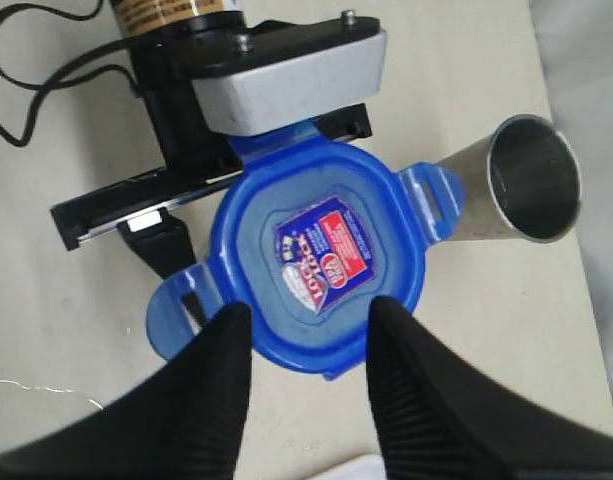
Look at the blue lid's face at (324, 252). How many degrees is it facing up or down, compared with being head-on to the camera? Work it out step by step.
Normal (right, down, forward): x=0.49, y=-0.10, z=-0.87
Result: Up by 5 degrees
